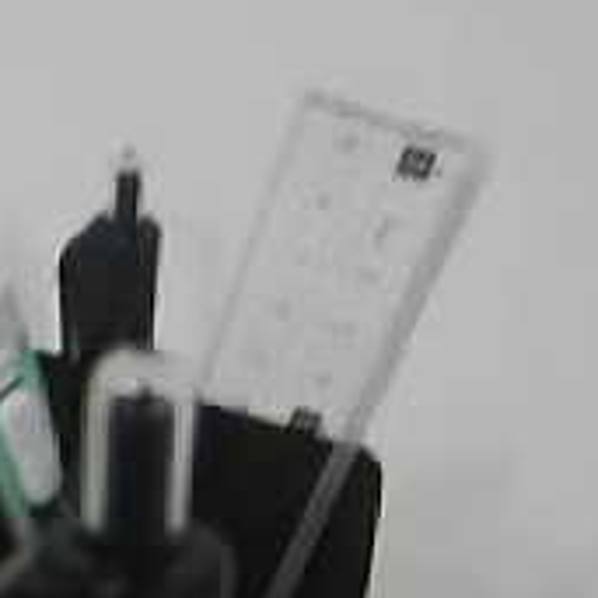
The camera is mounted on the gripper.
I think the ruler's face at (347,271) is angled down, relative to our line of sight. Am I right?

yes

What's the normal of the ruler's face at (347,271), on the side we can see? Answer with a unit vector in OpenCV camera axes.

x=-0.04, y=0.50, z=-0.86

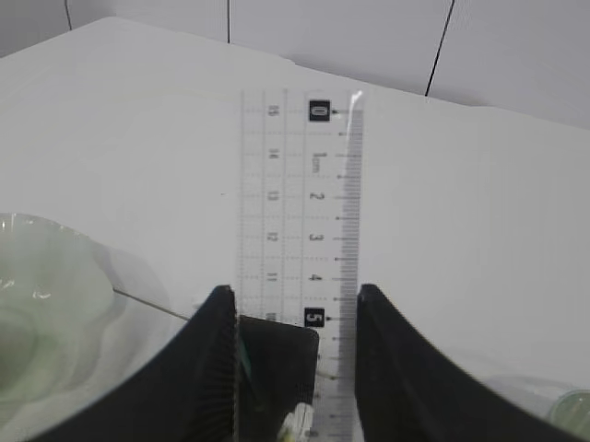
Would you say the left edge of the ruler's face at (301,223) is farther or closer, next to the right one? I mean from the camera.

closer

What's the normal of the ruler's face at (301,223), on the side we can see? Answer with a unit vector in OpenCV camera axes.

x=0.16, y=0.04, z=-0.99

